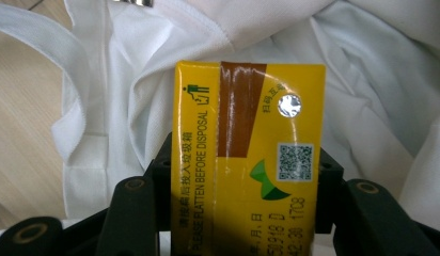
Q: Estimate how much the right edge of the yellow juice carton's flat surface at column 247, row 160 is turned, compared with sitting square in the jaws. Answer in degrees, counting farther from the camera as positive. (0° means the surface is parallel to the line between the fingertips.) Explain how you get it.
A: Normal (right, down, forward): (-0.02, 0.08, -1.00)
Line between the fingertips: (1.00, 0.01, 0.04)
Result: -3
